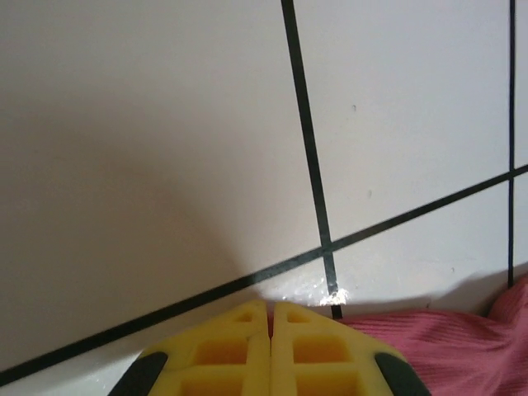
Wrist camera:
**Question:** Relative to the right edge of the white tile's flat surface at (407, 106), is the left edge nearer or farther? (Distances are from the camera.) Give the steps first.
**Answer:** Normal (right, down, forward): x=0.40, y=0.17, z=-0.90
Result: Nearer

